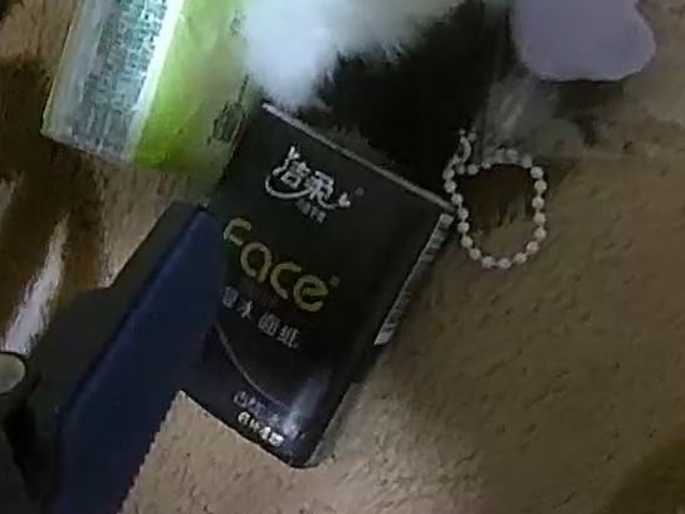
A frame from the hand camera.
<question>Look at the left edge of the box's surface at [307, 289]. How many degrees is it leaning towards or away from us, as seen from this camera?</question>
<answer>Away from us by 15 degrees</answer>
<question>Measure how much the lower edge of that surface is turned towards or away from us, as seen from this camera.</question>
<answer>Away from us by 6 degrees</answer>
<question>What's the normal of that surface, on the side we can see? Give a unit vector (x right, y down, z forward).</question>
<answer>[-0.21, 0.07, -0.98]</answer>
